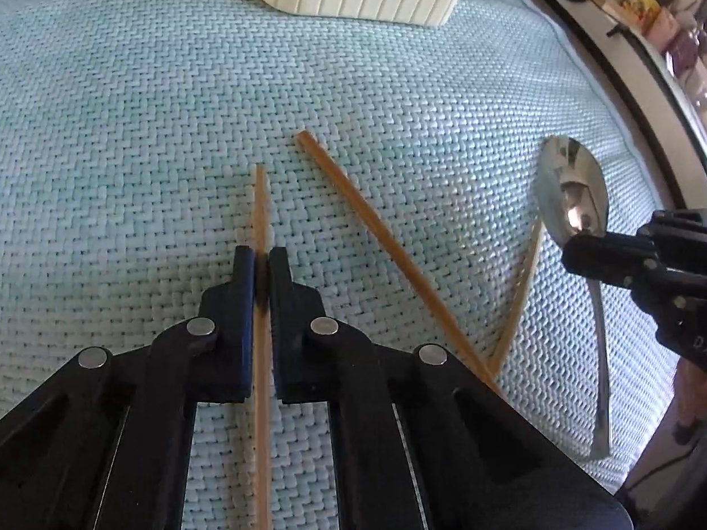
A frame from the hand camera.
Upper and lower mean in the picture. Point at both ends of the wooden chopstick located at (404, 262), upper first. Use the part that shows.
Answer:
(300, 131) and (496, 395)
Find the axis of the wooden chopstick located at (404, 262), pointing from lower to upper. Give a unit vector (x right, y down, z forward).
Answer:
(-0.60, -0.80, 0.04)
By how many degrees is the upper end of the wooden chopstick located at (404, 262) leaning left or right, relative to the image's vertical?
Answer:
Left by 37°
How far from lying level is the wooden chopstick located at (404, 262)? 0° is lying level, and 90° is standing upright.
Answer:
2°
